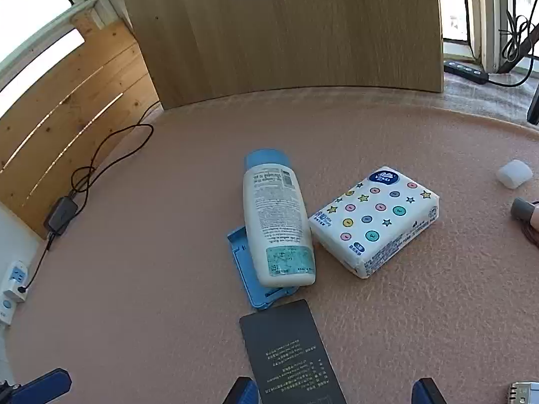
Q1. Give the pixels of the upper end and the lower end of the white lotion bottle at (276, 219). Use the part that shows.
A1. (264, 149) and (290, 289)

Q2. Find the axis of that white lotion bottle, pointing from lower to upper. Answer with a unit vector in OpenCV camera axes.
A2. (-0.12, -0.69, 0.72)

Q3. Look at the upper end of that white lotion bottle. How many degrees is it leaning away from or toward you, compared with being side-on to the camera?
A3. Away by 45 deg

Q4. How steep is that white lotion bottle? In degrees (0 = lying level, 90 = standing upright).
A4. 3 deg

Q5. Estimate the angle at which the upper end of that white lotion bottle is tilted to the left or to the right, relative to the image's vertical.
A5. Left by 11 deg

